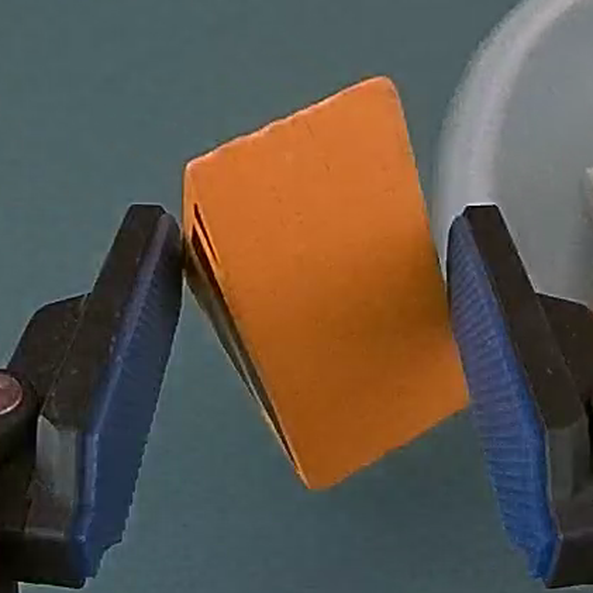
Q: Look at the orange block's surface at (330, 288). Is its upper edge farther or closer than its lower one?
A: closer
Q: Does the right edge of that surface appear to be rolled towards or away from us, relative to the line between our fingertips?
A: away from us
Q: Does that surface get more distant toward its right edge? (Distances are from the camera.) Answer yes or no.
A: yes
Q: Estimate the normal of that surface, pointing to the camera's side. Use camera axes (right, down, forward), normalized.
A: (0.34, 0.42, -0.84)
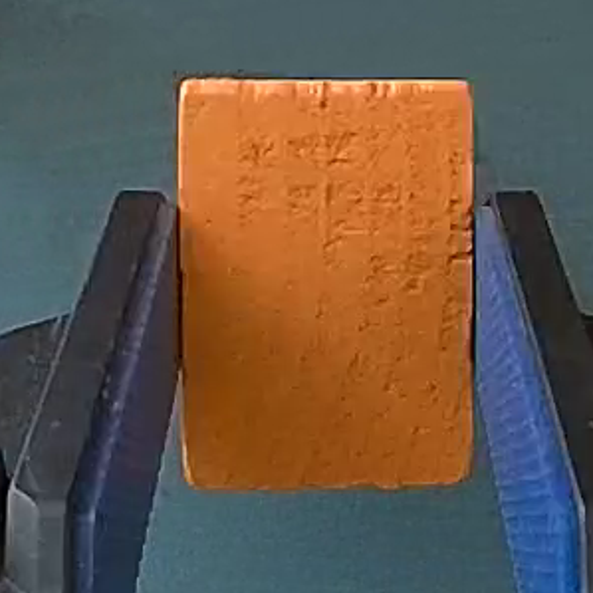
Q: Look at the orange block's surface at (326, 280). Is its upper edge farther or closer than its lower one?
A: closer
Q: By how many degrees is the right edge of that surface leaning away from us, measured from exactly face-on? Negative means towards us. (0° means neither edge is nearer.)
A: 0
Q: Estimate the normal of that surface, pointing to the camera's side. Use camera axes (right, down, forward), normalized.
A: (-0.02, 0.24, -0.97)
